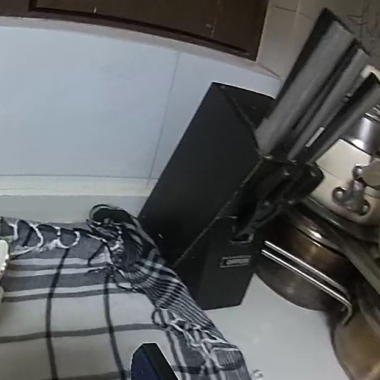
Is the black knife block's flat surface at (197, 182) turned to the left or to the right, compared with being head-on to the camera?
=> left
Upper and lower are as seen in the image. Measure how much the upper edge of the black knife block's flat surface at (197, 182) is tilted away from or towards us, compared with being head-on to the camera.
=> 2° away
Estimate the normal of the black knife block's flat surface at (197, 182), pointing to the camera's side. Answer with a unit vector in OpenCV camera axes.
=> (-0.83, -0.01, -0.55)
